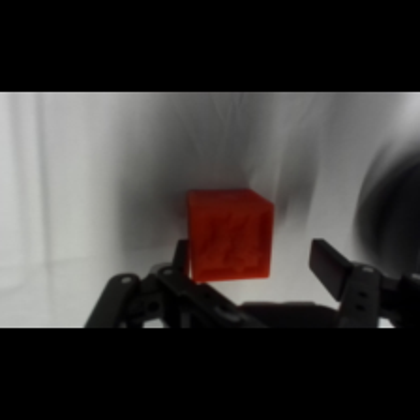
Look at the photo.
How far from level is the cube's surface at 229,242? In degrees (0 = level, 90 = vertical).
1°
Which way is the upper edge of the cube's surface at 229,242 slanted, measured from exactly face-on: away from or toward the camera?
Toward
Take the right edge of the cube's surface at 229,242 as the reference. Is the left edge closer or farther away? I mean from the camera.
Closer
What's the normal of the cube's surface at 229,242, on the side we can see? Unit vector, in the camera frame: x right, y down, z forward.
x=0.10, y=0.25, z=-0.96
